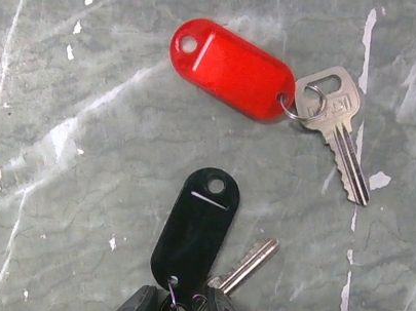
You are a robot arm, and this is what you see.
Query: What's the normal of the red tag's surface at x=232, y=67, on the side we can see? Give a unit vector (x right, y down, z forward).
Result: x=-0.01, y=-0.10, z=-0.99
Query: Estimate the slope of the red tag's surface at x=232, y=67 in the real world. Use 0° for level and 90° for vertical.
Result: 6°
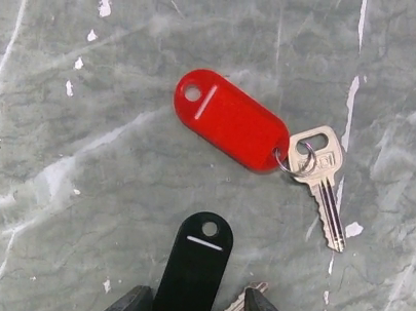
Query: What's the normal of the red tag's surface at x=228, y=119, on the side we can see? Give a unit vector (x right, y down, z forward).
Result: x=0.16, y=-0.08, z=-0.98
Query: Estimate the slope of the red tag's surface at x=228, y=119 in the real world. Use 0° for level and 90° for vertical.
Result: 5°
